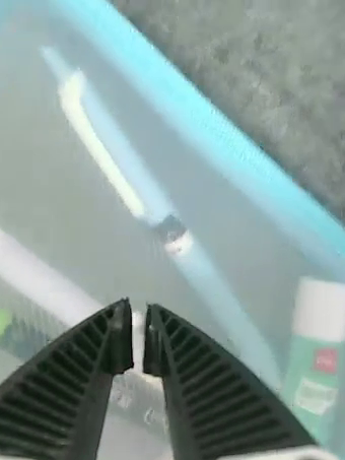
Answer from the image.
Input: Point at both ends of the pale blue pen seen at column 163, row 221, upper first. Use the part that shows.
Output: column 39, row 48 and column 281, row 386
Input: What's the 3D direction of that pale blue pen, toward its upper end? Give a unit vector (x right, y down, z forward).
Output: x=-0.58, y=-0.81, z=-0.08
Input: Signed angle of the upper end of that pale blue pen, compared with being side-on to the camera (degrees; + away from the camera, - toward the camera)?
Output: -4
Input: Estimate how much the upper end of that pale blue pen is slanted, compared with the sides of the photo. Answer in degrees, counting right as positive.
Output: -36
